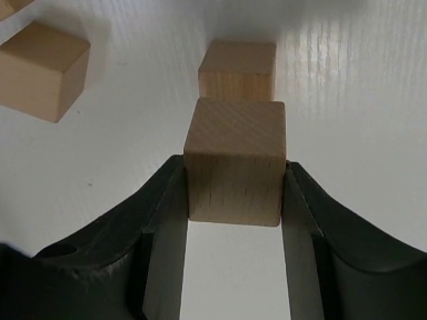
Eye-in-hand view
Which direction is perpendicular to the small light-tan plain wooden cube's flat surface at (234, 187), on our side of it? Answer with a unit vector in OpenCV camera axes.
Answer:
x=-0.10, y=0.57, z=-0.81
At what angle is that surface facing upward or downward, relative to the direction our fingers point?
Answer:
Upward by 21°.
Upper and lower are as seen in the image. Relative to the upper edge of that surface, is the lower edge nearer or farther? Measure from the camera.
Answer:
Farther.
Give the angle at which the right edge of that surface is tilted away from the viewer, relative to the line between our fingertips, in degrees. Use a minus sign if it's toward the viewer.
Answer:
-3
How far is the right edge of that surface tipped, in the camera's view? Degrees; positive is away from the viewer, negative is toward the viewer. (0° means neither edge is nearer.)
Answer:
-4
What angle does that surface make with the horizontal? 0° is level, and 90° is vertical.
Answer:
7°.
